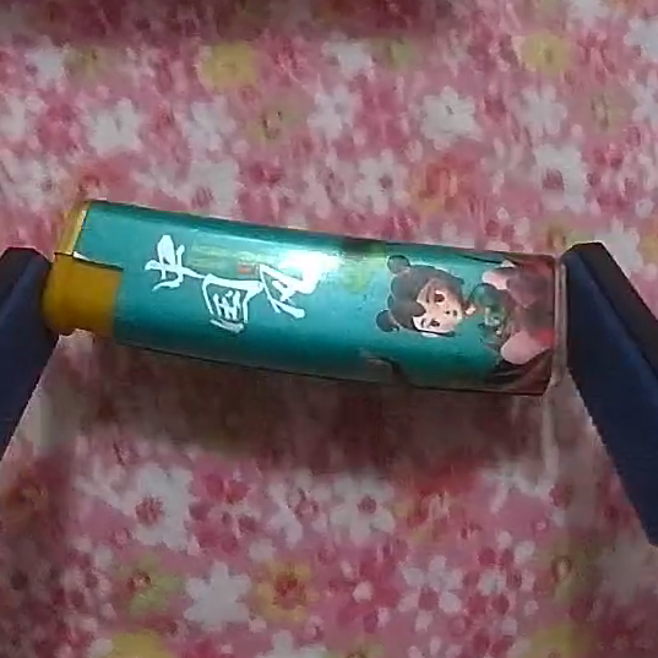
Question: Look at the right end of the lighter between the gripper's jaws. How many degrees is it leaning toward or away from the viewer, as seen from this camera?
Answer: Toward by 4°.

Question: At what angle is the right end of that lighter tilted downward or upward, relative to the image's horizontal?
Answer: Down by 8°.

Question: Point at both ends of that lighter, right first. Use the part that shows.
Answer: (562,330) and (50,258)

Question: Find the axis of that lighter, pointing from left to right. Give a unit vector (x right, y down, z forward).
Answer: [0.99, 0.14, -0.02]

